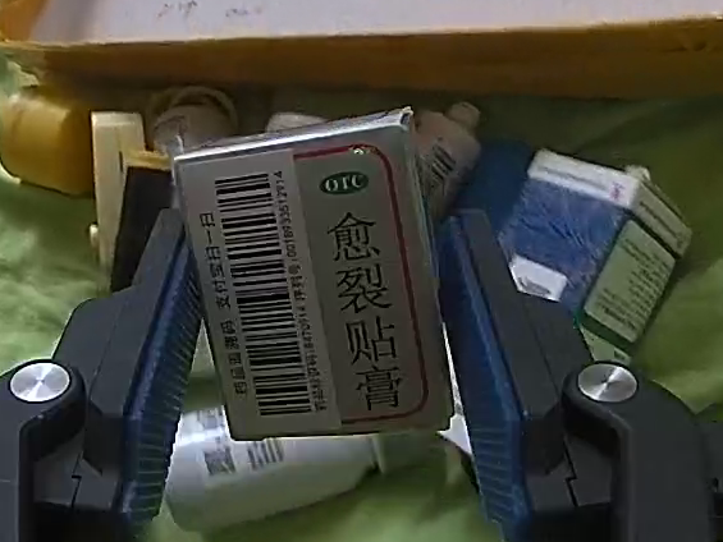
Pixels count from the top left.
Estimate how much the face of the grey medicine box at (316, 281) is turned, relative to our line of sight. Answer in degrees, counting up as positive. -12
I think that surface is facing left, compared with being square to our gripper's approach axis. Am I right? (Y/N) Y
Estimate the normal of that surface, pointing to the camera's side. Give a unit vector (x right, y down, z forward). [-0.07, 0.20, -0.98]
